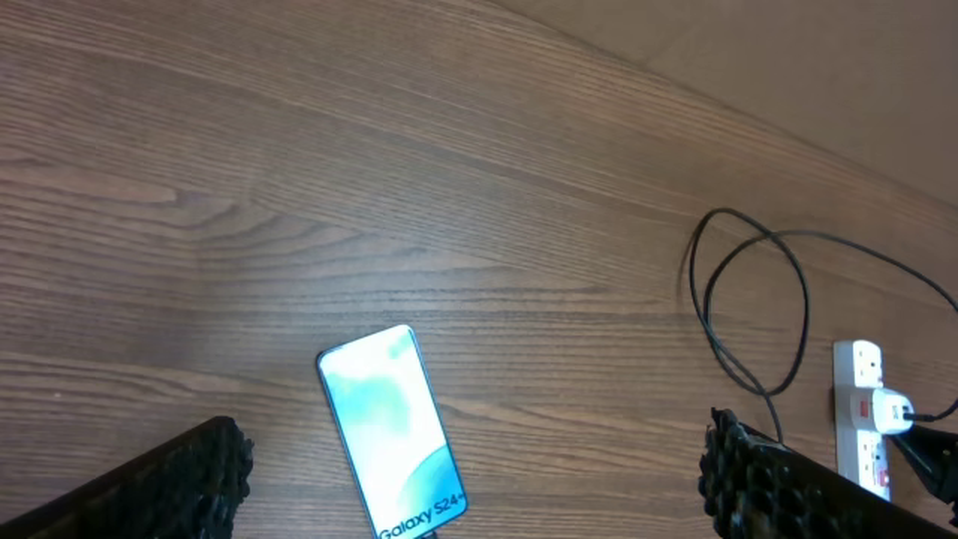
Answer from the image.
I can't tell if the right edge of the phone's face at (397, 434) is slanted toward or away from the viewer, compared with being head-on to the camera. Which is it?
away from the viewer

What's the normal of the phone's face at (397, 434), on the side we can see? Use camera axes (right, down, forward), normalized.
x=0.37, y=-0.11, z=-0.92

